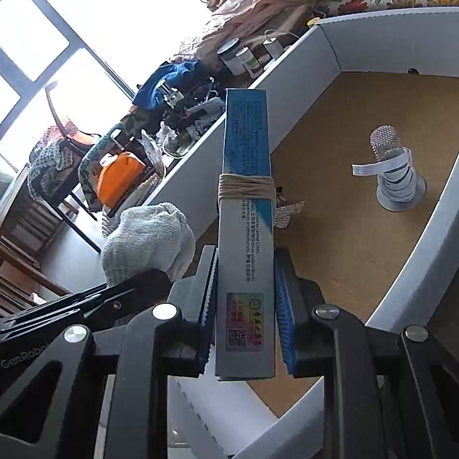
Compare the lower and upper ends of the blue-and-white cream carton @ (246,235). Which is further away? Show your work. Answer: Ends: upper (243,89); lower (248,380)
Axis, lower to upper (right, down, forward): x=0.00, y=-0.96, z=0.26
Result: Upper.
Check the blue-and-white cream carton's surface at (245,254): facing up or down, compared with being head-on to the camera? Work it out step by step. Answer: Normal (right, down, forward): x=0.02, y=-0.26, z=-0.97
Result: Up.
